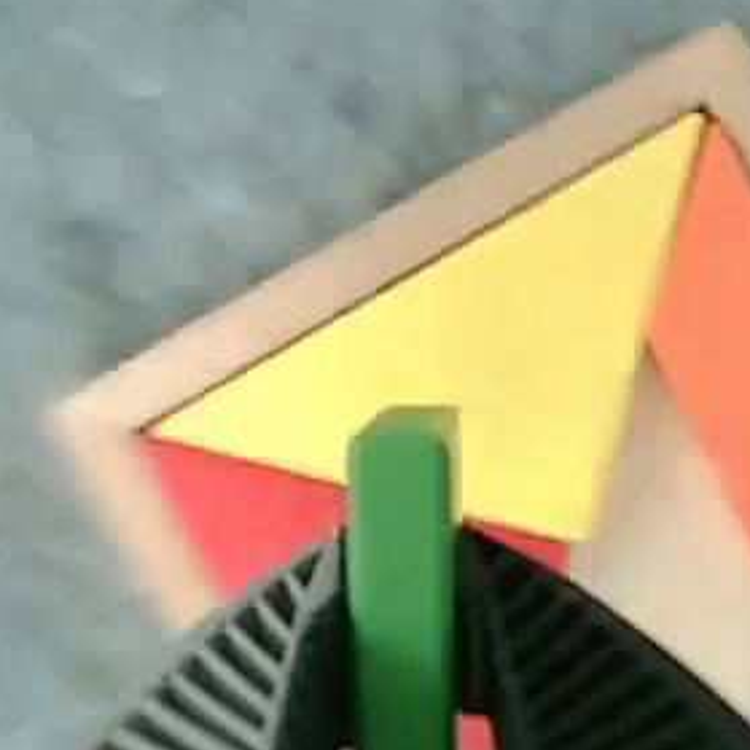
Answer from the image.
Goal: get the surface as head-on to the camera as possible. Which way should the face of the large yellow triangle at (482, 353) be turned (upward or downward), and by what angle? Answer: Turn it downward by 4°
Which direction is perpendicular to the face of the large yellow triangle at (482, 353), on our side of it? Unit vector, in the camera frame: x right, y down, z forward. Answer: [-0.07, -0.04, -1.00]
